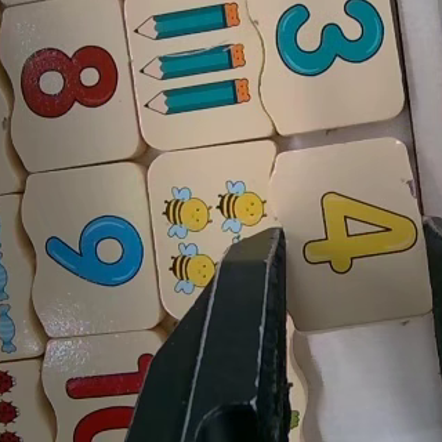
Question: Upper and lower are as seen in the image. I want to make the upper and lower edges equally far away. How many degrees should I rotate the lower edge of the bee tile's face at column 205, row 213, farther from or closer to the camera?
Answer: turn it 3 degrees closer to the camera

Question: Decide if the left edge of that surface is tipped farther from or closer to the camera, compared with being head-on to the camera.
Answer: farther

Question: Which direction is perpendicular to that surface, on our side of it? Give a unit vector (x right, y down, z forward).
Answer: x=-0.23, y=0.06, z=-0.97

